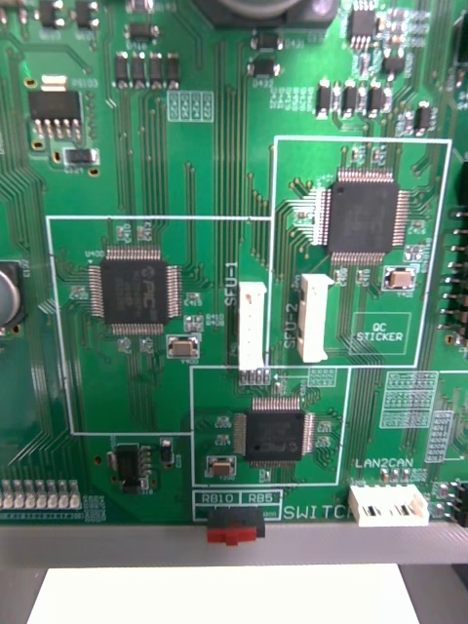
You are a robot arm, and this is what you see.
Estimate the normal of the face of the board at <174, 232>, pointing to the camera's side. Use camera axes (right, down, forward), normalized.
x=0.04, y=0.28, z=-0.96
